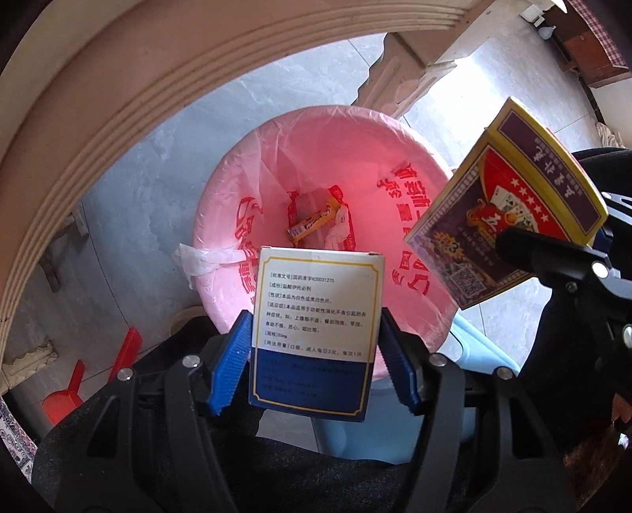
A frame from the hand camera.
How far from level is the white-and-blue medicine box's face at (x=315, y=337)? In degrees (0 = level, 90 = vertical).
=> 21°
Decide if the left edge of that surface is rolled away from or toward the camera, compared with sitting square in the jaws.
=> Away
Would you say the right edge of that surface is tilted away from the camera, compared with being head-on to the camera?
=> No
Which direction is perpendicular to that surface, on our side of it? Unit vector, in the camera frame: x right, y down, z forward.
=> x=-0.17, y=-0.14, z=-0.98
